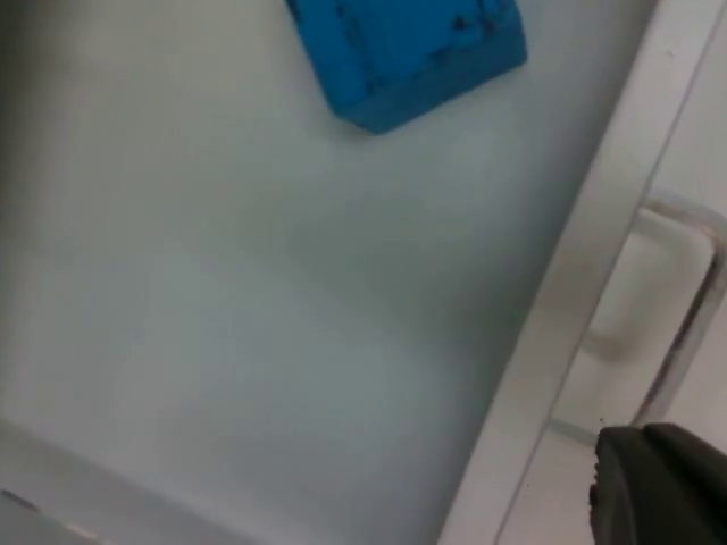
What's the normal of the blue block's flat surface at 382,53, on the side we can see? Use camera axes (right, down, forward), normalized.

[-0.36, 0.11, -0.93]

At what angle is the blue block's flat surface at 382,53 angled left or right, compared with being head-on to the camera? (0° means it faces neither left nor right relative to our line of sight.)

20 deg left

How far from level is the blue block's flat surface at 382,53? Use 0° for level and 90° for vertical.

6 deg

